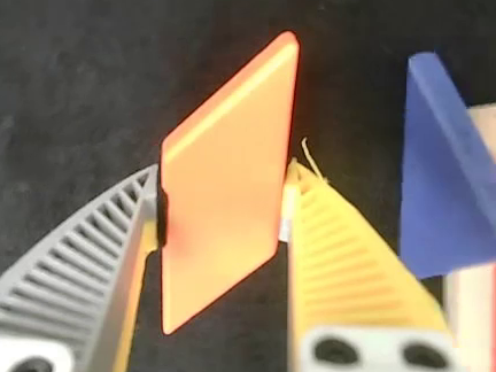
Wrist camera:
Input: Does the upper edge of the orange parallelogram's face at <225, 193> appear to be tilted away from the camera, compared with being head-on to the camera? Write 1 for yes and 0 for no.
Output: 0
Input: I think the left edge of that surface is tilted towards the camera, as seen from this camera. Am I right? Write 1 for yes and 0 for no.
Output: 1
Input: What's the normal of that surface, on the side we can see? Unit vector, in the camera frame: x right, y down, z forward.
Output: (0.19, 0.60, -0.78)
